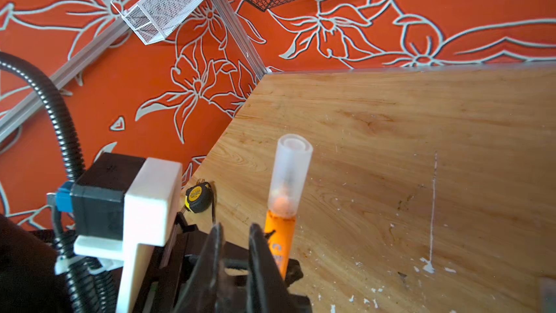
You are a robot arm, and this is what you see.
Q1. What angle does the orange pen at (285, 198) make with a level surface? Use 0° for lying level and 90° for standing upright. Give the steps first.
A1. Ends: upper (296, 134); lower (273, 274)
Axis, lower to upper (right, down, forward): [0.14, -0.83, -0.53]
Up: [-0.42, -0.55, -0.72]
Result: 52°.

